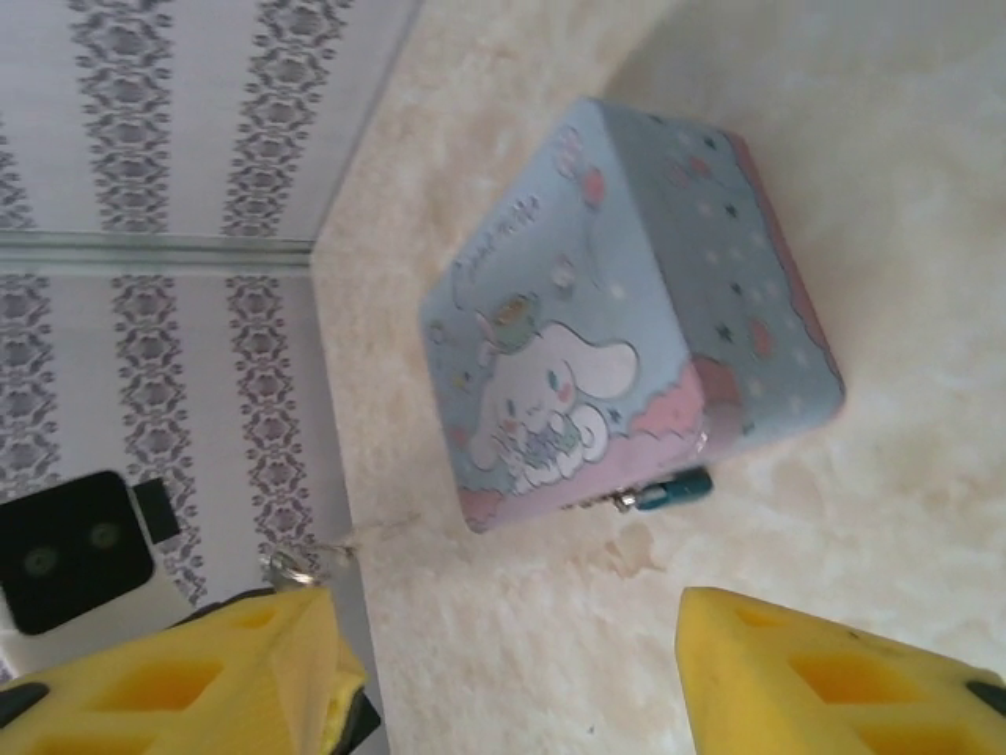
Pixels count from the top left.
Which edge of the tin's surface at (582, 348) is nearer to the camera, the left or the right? right
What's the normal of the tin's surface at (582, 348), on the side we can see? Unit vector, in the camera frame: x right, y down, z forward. (-0.85, 0.09, -0.51)
